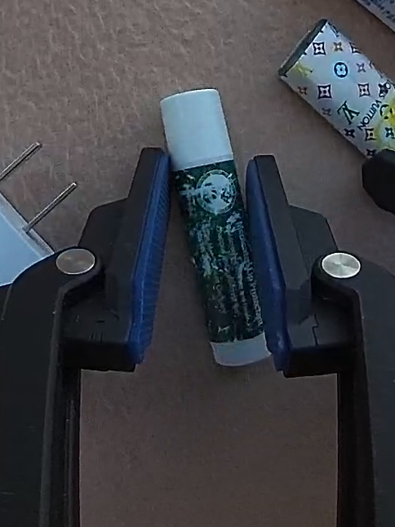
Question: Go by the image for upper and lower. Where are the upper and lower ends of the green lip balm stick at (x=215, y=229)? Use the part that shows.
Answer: (x=189, y=91) and (x=244, y=365)

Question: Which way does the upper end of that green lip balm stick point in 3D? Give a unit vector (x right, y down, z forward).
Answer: [-0.19, -0.96, -0.20]

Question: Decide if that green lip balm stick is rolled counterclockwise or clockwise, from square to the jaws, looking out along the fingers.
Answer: counterclockwise

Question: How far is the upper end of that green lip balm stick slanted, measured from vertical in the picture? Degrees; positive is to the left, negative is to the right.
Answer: 11

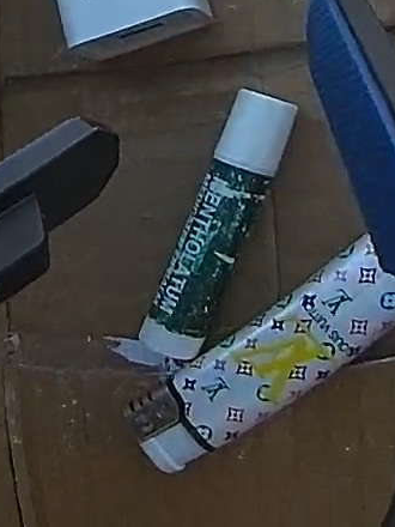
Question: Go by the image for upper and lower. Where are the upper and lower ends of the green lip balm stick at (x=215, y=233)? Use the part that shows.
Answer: (x=272, y=96) and (x=152, y=366)

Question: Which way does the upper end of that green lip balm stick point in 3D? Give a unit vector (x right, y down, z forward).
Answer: [0.37, -0.90, -0.23]

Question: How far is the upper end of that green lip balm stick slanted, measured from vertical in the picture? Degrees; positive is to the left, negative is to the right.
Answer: -24

